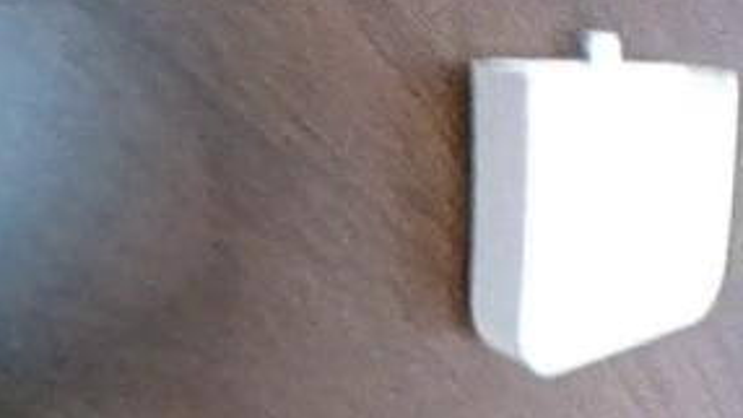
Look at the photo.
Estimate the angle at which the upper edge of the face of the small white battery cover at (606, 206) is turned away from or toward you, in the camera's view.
3° toward me
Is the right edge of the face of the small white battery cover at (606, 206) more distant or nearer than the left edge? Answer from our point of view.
more distant
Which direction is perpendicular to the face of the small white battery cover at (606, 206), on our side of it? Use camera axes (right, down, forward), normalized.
(0.68, 0.01, -0.73)
